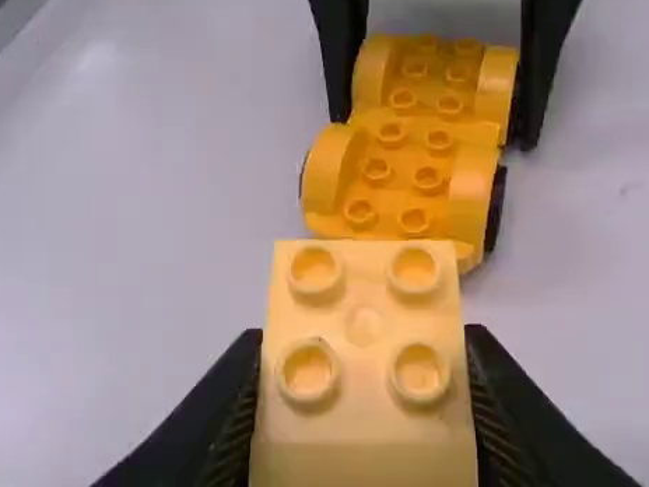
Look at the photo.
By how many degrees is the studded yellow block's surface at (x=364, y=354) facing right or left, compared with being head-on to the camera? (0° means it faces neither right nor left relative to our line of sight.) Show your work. Normal (right, down, forward): [-0.07, -0.47, -0.88]
Result: 1° left
